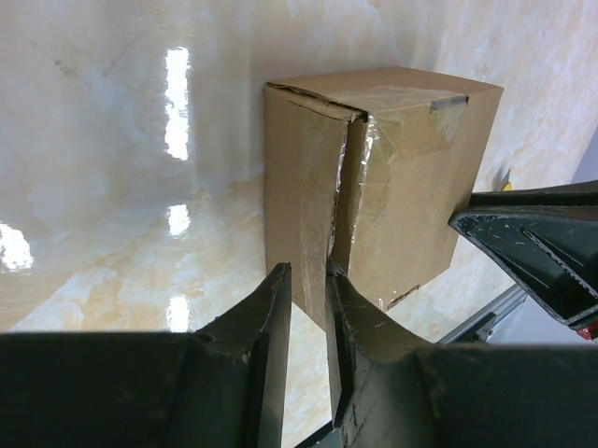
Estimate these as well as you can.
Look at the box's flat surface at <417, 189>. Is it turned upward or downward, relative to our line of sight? downward
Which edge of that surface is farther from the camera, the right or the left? the right edge
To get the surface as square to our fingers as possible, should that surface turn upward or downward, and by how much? turn it 16 deg downward
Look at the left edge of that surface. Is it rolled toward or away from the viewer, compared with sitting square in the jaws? toward the viewer
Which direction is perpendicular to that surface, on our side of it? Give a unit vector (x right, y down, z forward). [0.64, 0.42, -0.64]
